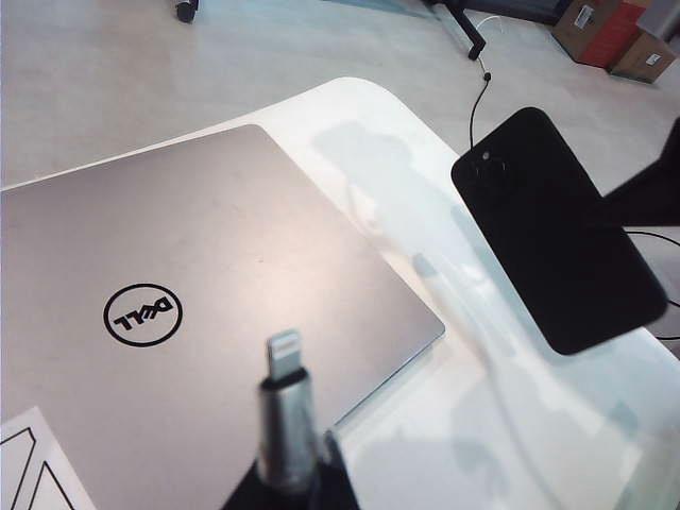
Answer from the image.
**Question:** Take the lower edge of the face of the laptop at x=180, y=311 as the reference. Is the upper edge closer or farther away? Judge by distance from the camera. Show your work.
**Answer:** Normal (right, down, forward): [0.32, -0.58, -0.75]
Result: farther away

